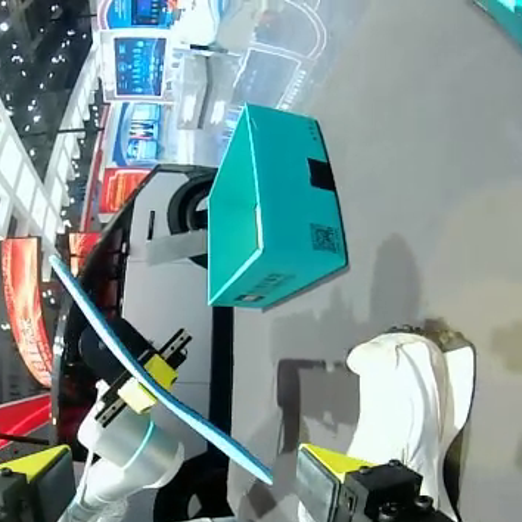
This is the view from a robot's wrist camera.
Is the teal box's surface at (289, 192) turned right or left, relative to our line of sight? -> Right
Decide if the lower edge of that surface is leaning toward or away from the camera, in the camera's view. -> Toward
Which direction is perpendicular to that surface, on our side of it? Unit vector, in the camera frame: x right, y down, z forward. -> [0.37, -0.33, -0.87]
